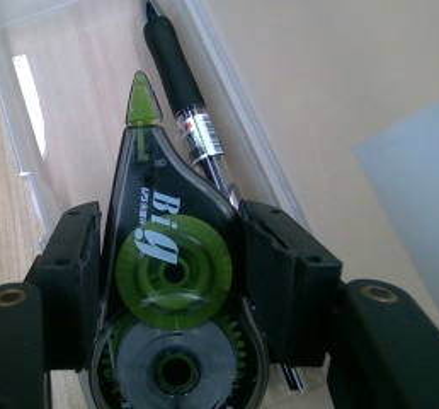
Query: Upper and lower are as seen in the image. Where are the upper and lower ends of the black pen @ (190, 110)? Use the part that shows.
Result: (145, 2) and (230, 209)
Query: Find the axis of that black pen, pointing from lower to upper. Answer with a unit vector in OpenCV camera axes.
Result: [-0.36, -0.92, 0.14]
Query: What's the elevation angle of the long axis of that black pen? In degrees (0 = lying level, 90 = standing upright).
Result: 1°
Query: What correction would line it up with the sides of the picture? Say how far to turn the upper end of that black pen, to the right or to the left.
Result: turn it 22° right
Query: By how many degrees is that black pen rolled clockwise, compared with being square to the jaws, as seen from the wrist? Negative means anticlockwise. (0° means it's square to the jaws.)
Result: -22
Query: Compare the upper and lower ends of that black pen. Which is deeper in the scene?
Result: upper
